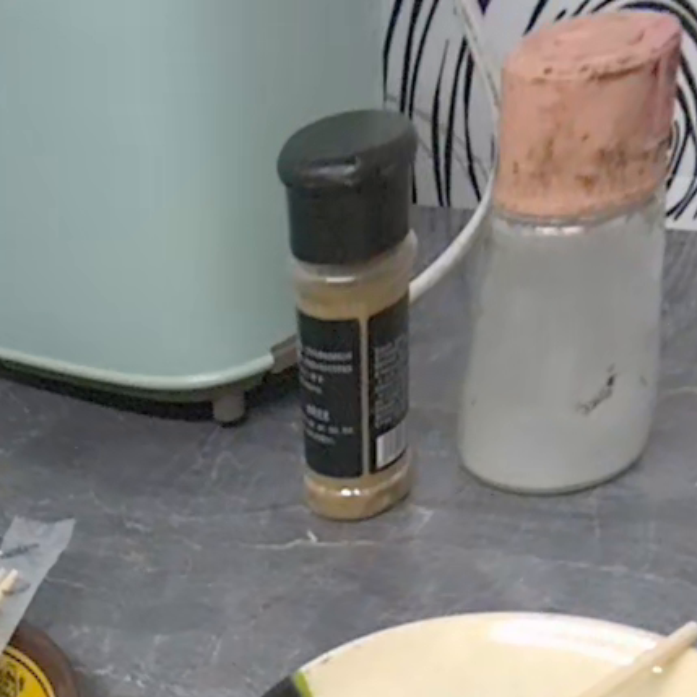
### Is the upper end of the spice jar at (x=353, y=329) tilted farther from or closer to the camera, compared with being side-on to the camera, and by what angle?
25 degrees closer to the camera

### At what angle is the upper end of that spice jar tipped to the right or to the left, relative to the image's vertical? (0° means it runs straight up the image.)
4 degrees to the left

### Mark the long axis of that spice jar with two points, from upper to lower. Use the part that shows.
(x=339, y=114) and (x=365, y=517)

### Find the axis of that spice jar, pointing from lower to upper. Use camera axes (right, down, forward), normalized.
(-0.11, -0.90, -0.42)

